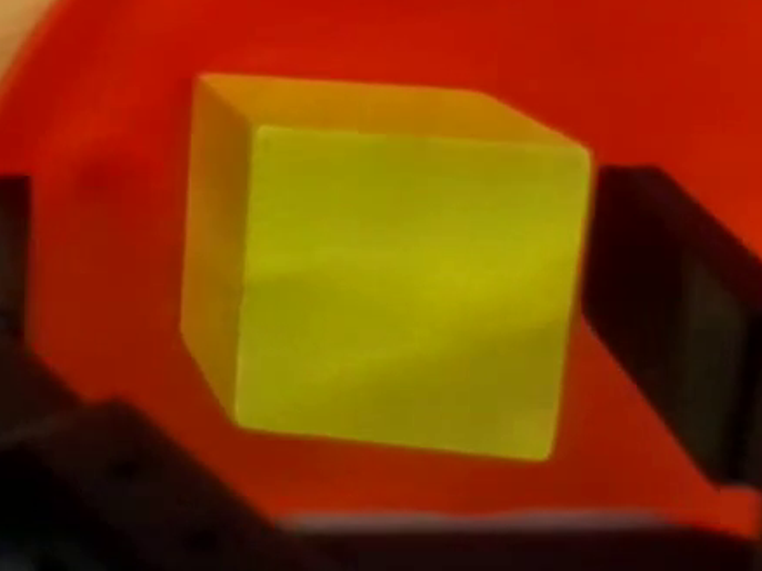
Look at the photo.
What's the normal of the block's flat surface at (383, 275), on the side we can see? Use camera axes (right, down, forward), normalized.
x=0.13, y=0.33, z=-0.94
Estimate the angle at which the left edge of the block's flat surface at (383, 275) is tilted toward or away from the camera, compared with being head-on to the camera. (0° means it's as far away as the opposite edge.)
toward by 8°
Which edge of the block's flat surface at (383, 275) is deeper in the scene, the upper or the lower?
lower
